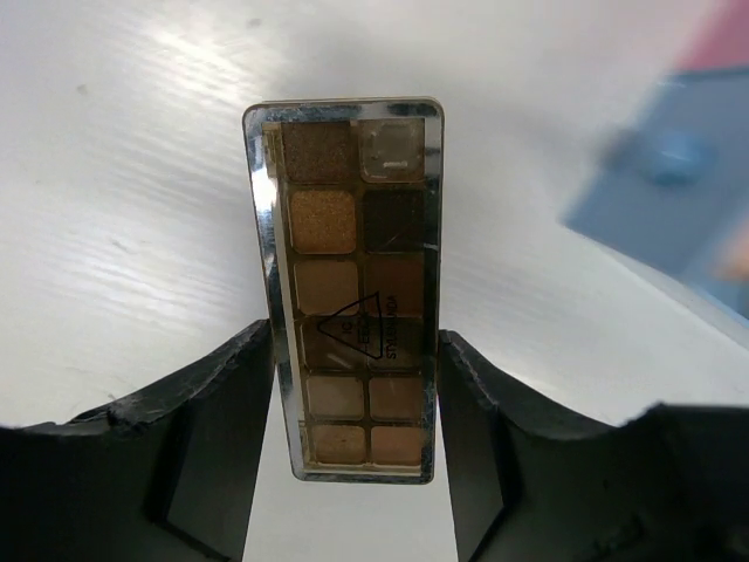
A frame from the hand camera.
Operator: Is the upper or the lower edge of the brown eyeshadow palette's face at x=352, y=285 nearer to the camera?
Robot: The upper edge
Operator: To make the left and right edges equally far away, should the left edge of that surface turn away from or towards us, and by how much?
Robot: Turn it 6° towards us
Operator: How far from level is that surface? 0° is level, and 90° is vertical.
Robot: 11°
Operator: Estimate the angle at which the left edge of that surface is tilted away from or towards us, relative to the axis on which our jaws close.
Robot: 3° away from us
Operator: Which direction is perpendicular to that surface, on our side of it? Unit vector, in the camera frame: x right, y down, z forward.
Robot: x=-0.05, y=0.39, z=-0.92
